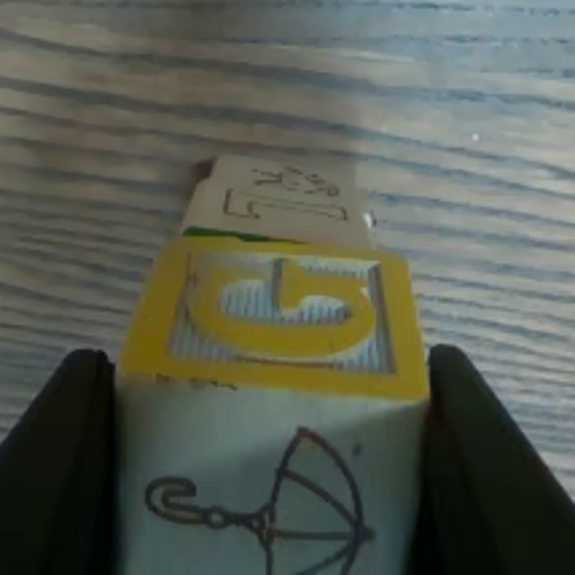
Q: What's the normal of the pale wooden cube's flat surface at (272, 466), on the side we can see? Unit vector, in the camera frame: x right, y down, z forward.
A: [0.00, 0.40, -0.91]
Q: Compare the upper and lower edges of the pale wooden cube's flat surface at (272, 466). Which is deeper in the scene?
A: Lower
